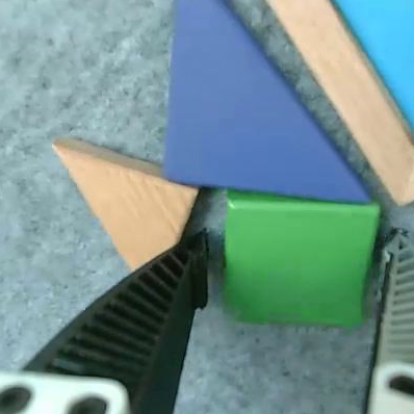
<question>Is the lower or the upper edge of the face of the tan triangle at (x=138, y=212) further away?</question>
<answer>the lower edge</answer>
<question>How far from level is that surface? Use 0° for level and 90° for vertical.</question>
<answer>8 degrees</answer>
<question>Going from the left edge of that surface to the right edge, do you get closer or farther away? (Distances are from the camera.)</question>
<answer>closer</answer>
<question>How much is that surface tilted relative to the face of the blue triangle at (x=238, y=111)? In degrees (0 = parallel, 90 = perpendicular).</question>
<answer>9 degrees</answer>
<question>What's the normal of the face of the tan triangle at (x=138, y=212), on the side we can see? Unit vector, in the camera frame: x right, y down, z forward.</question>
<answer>x=-0.16, y=0.54, z=-0.82</answer>
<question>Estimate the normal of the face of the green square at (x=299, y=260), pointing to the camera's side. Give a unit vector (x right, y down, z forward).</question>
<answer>x=-0.10, y=0.45, z=-0.89</answer>
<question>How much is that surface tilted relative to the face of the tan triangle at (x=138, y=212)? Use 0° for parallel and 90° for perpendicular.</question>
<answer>8 degrees</answer>
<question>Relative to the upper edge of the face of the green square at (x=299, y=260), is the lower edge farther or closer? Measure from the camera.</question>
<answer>farther</answer>
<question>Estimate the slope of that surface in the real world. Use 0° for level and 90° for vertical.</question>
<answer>1 degree</answer>
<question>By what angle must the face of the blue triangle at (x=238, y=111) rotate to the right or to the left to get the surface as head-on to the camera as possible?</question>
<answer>turn it to the right by 3 degrees</answer>
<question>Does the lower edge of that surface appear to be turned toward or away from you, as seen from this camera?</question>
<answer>away from me</answer>
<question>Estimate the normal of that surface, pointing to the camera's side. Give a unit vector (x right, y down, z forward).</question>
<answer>x=-0.11, y=0.43, z=-0.90</answer>
